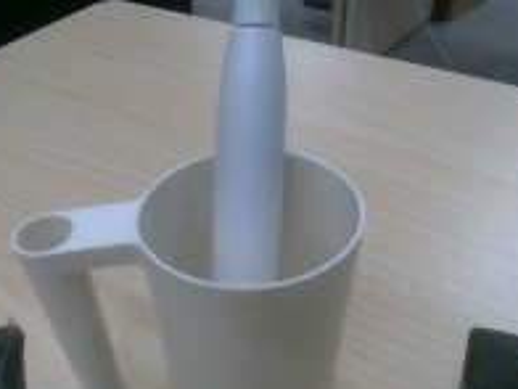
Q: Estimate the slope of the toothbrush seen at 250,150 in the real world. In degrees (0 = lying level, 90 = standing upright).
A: 60 degrees
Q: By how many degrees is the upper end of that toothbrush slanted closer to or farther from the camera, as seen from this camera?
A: 3 degrees closer
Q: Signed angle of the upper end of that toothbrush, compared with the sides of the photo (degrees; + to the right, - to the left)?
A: 3
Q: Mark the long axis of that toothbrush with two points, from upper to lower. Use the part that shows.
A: 257,1 and 243,283
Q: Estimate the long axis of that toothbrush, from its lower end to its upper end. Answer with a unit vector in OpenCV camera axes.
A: (0.04, -0.99, -0.12)
